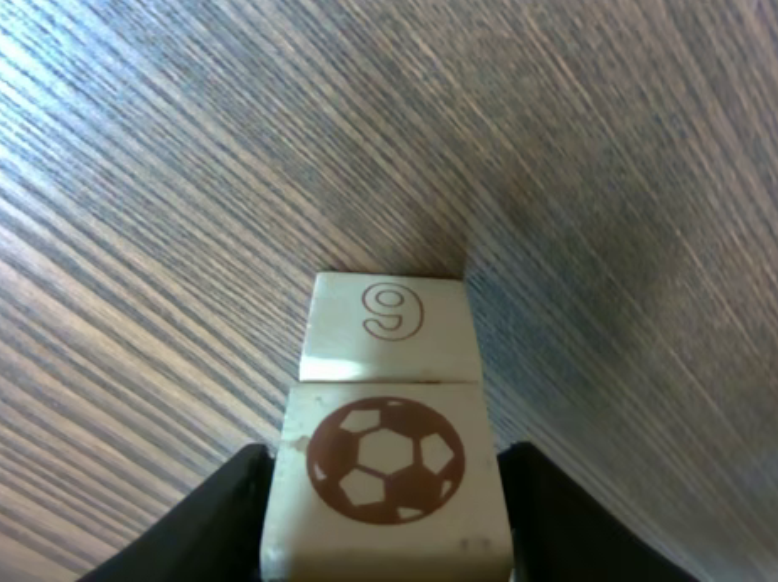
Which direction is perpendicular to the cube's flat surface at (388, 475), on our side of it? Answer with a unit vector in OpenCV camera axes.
x=0.02, y=-0.80, z=-0.60
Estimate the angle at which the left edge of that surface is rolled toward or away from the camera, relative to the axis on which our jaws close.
1 degree toward.
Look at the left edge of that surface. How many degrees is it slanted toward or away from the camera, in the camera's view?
1 degree toward.
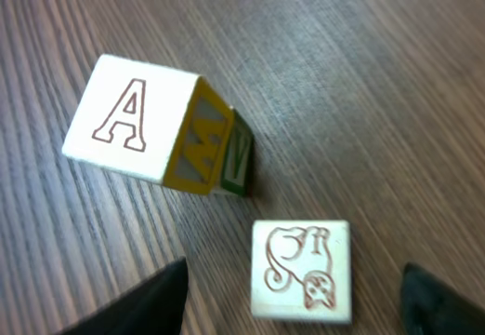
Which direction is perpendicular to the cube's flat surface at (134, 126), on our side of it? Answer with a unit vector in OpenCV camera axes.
x=-0.26, y=-0.19, z=-0.95
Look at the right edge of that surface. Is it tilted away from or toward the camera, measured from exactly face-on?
Toward.
